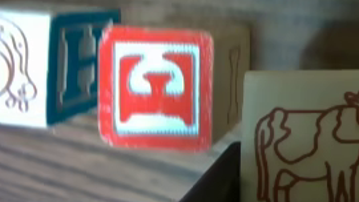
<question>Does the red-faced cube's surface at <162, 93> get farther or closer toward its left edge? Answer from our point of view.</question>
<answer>Farther</answer>
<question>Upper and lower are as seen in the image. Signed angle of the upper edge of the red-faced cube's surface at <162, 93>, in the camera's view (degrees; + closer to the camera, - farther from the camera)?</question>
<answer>13</answer>
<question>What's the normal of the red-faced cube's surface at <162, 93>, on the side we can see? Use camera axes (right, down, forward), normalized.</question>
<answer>[-0.42, 0.23, -0.88]</answer>
